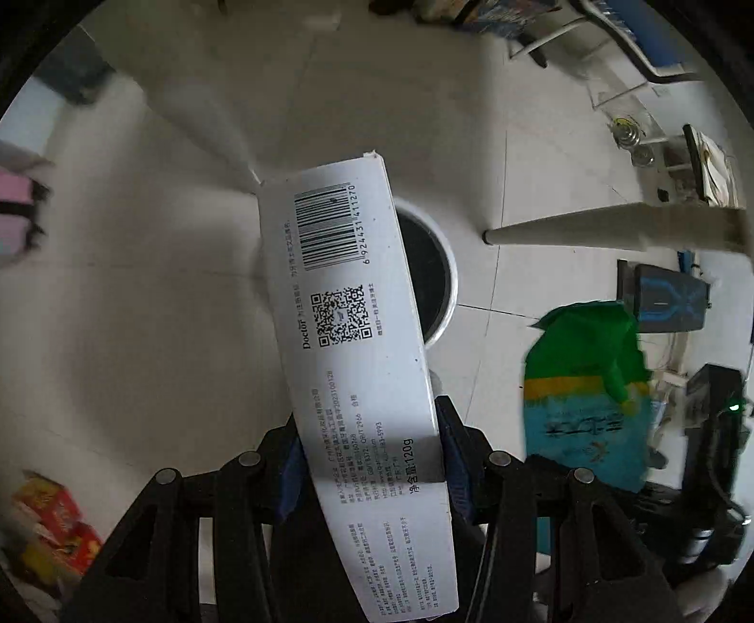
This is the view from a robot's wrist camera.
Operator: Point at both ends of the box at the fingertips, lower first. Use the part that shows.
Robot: column 415, row 621 and column 313, row 161
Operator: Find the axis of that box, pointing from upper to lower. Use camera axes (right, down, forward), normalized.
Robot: x=0.20, y=0.98, z=-0.05
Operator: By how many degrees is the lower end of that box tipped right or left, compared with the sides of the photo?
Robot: Right by 12 degrees.
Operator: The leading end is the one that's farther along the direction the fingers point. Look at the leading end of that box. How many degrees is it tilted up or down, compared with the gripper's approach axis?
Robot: Up by 74 degrees.
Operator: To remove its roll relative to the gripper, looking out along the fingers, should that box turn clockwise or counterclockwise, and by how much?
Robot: Turn it clockwise by 13 degrees.
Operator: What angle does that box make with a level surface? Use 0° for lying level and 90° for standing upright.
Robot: 13 degrees.
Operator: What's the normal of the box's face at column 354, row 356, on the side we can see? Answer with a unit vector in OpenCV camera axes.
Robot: x=0.02, y=-0.06, z=-1.00
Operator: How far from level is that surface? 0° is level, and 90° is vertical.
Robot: 17 degrees.
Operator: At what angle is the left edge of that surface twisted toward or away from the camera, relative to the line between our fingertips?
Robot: Away by 1 degree.
